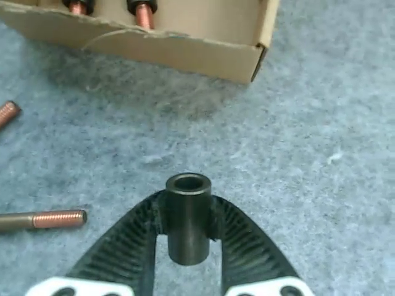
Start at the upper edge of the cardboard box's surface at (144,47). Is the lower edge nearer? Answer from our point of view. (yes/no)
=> no
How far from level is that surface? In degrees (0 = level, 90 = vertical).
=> 88 deg
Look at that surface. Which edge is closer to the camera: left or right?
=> right
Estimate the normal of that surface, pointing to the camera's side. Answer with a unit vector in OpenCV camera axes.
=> [-0.21, 0.98, -0.03]
